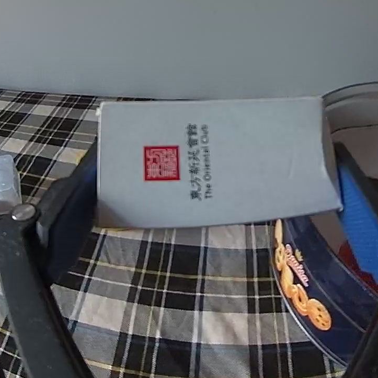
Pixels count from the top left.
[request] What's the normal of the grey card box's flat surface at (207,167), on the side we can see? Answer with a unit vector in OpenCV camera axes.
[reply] x=0.00, y=-0.07, z=-1.00
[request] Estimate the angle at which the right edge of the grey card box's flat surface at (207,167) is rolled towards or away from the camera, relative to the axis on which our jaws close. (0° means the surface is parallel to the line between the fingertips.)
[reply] 4° away
